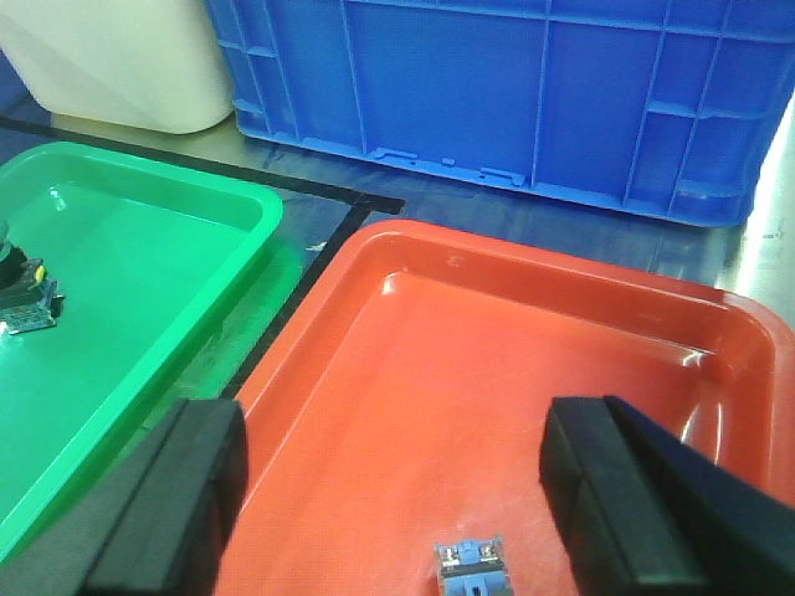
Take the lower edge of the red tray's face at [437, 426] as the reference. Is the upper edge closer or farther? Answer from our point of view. farther
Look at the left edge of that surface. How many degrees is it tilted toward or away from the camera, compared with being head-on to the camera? away from the camera by 3 degrees
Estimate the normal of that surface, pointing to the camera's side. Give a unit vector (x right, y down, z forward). x=-0.10, y=-0.65, z=-0.75
